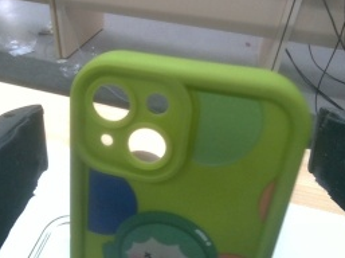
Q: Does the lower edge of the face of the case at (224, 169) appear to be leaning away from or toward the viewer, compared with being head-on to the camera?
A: Away
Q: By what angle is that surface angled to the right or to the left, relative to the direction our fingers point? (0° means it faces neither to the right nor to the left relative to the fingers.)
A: Left by 7°
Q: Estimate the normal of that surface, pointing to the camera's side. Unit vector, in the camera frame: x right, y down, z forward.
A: x=-0.05, y=0.39, z=-0.92
